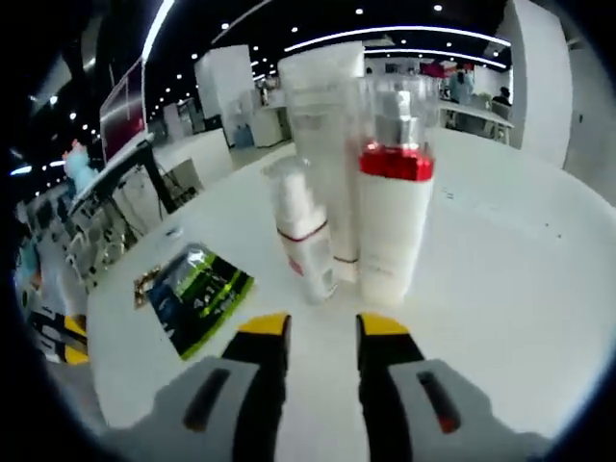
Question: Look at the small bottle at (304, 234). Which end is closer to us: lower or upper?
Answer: The upper end

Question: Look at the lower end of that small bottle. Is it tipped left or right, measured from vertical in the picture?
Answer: Right

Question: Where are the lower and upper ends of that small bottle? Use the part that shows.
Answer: (324, 300) and (285, 167)

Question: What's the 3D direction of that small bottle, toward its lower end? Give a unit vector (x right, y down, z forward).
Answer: [0.22, 0.82, 0.52]

